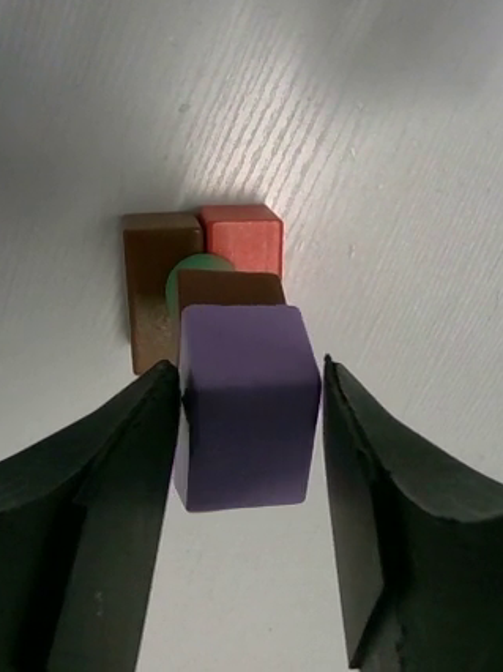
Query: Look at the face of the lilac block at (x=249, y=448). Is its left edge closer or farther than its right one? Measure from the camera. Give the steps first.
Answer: Normal (right, down, forward): x=0.13, y=0.42, z=-0.90
Result: Closer
